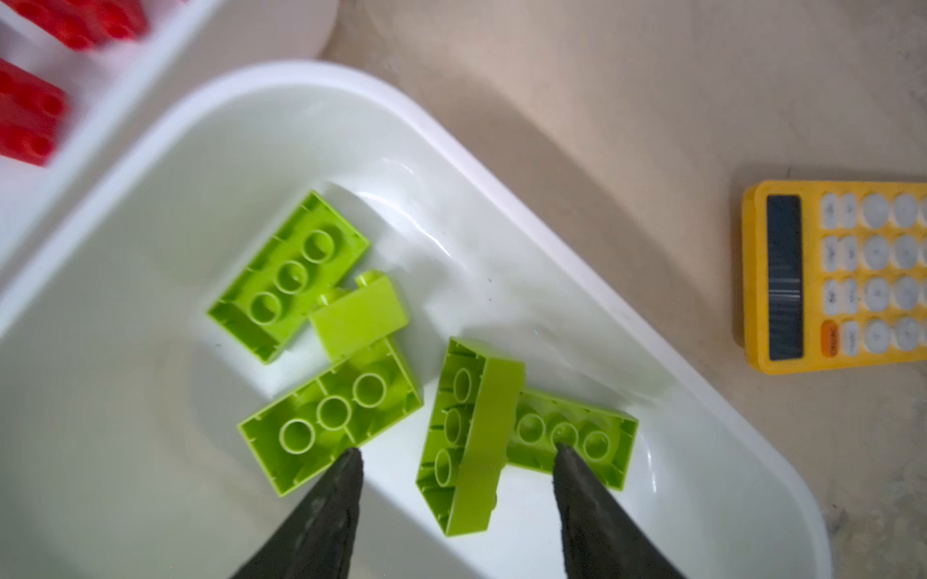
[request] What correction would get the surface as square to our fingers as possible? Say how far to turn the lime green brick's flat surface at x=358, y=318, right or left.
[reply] turn it left by 8 degrees
